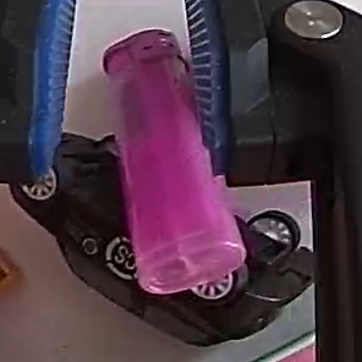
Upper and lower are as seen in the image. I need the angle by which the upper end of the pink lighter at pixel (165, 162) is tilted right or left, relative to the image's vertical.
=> left by 14°
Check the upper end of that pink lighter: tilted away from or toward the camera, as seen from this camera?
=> away from the camera
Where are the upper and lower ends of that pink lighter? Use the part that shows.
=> (134, 33) and (196, 288)
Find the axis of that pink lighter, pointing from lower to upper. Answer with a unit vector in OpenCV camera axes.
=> [-0.17, -0.68, 0.71]
